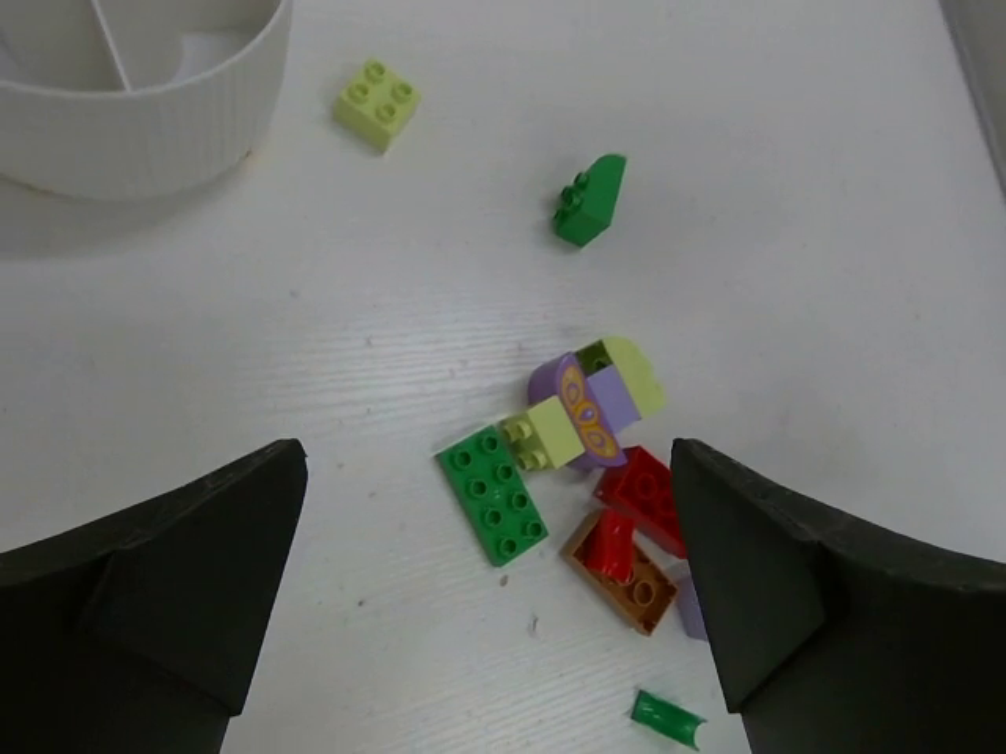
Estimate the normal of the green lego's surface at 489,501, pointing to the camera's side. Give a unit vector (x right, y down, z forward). (0.35, -0.18, -0.92)
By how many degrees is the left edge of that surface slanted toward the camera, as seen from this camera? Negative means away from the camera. 20
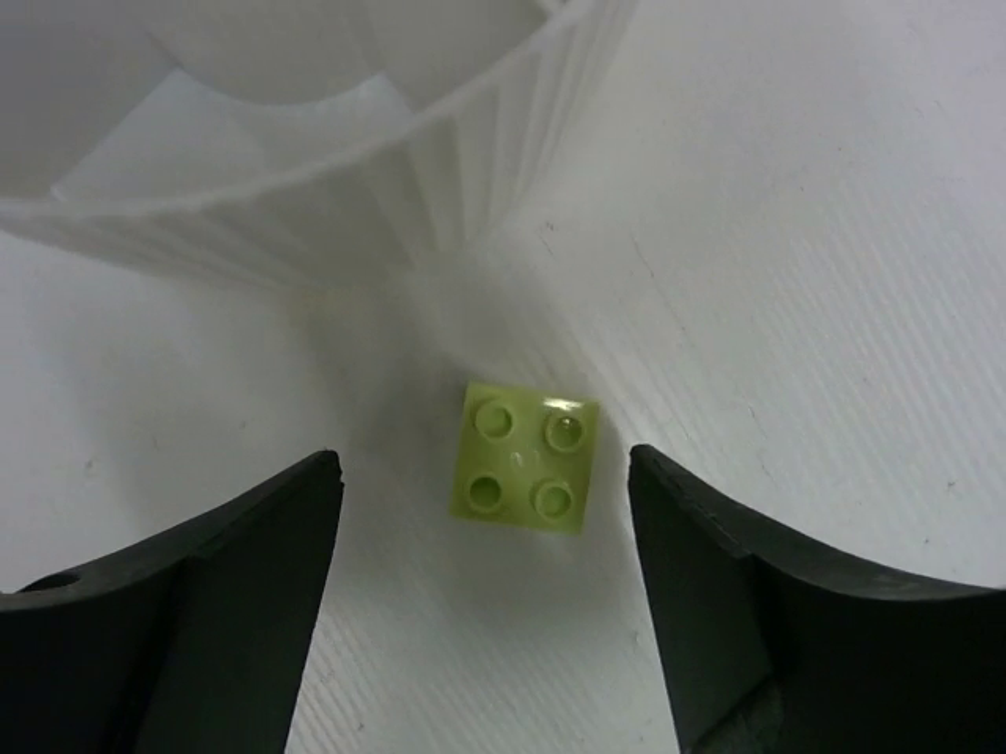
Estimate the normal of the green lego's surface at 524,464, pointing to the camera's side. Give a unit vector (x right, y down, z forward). (0.04, 0.02, -1.00)
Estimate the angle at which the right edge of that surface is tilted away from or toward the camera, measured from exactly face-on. 4 degrees away from the camera
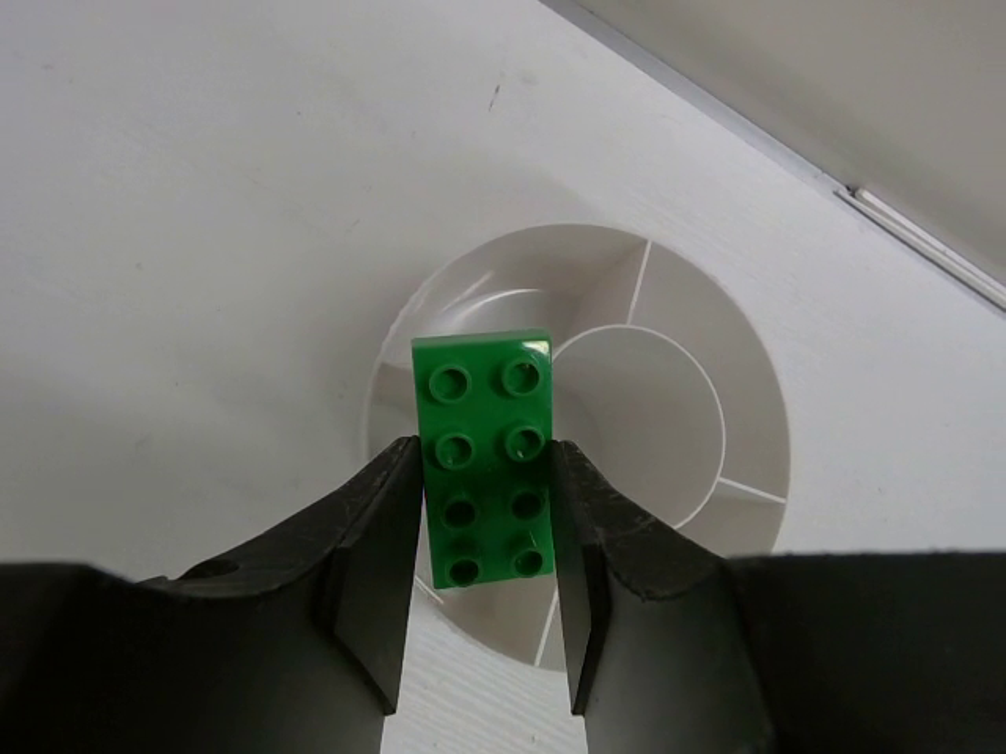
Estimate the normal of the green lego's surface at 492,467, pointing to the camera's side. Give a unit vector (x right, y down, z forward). (0.14, 0.23, -0.96)
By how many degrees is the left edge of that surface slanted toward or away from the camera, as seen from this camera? 7 degrees toward the camera
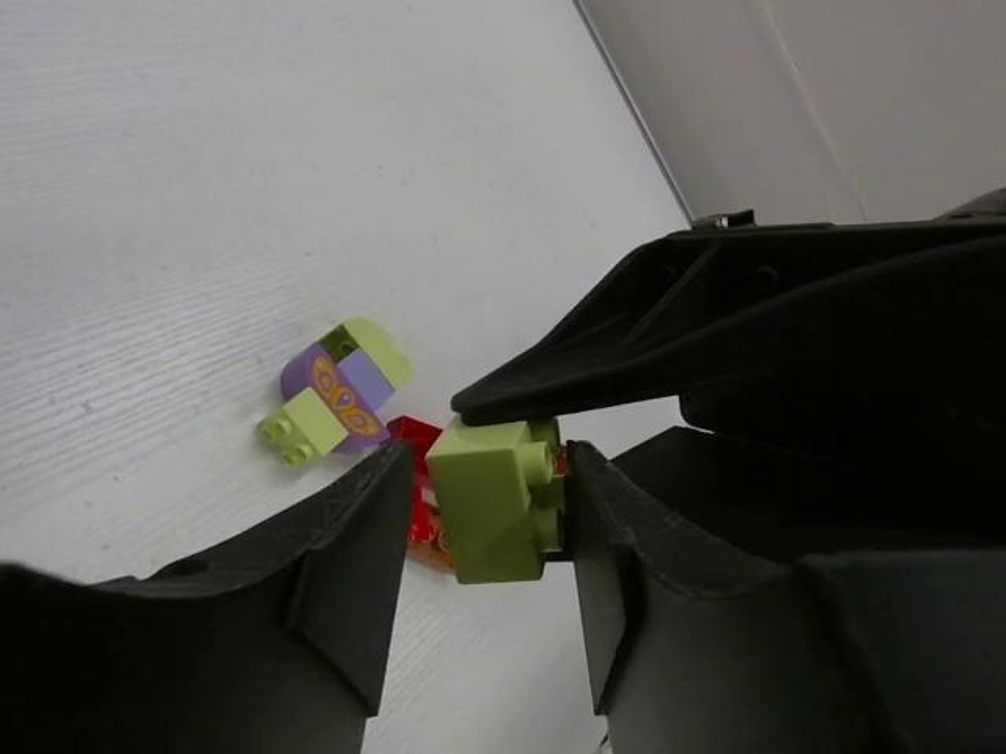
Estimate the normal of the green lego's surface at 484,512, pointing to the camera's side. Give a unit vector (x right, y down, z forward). (-0.22, 0.33, -0.92)
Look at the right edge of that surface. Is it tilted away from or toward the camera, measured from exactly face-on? toward the camera
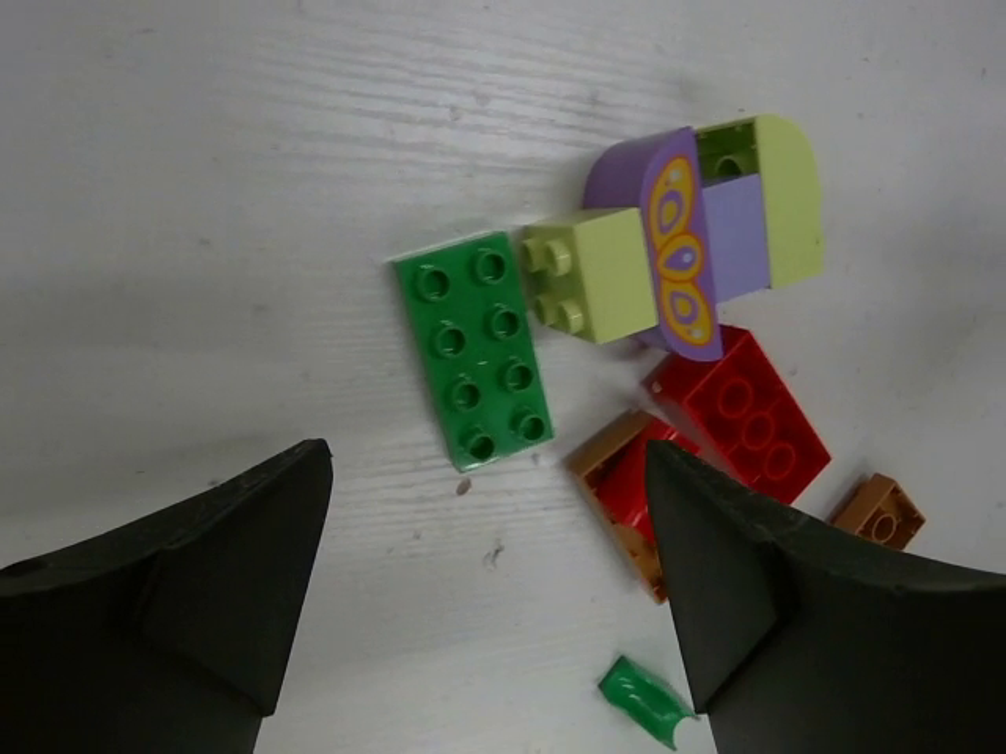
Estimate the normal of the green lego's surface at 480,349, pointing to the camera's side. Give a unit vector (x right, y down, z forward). (0.32, 0.23, -0.92)
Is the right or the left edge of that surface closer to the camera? the left edge
